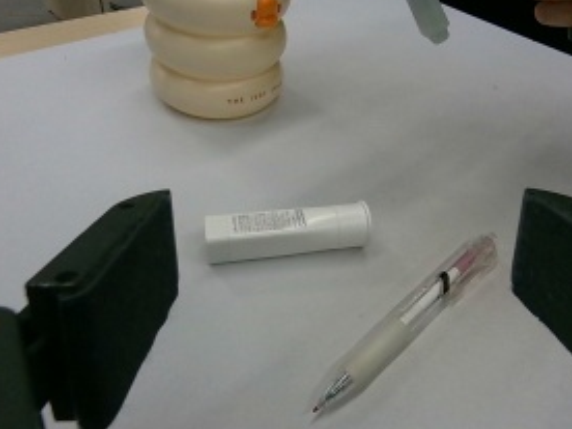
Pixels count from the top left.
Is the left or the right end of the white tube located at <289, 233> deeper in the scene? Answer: right
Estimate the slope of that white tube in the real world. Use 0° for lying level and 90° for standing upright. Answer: 3°
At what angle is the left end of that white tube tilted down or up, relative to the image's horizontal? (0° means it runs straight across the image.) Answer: down by 7°
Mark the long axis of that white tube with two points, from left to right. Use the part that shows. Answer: <205, 243> and <371, 222>
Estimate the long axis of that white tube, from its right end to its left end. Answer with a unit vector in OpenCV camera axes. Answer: (-0.98, 0.11, -0.14)
